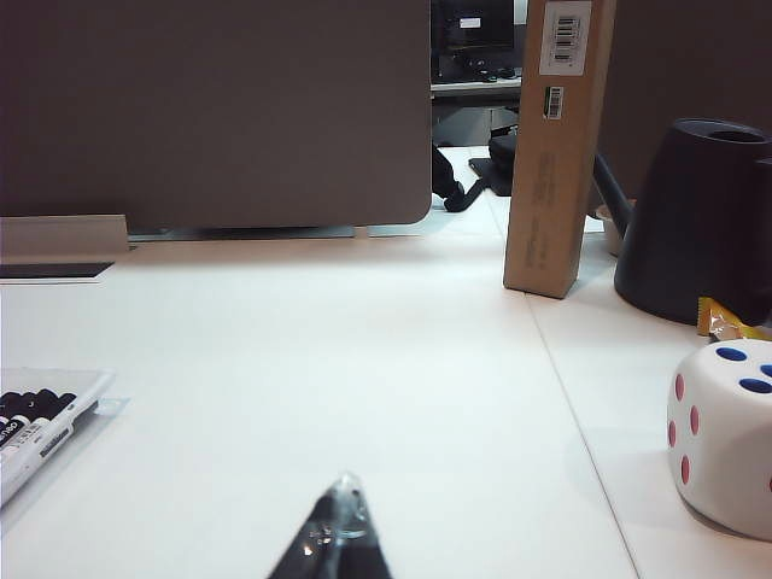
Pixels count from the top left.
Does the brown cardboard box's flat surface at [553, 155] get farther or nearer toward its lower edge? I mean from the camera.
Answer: Farther.
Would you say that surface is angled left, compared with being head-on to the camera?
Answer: Yes.
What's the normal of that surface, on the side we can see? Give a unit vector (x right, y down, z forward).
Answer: x=-0.52, y=0.35, z=-0.78
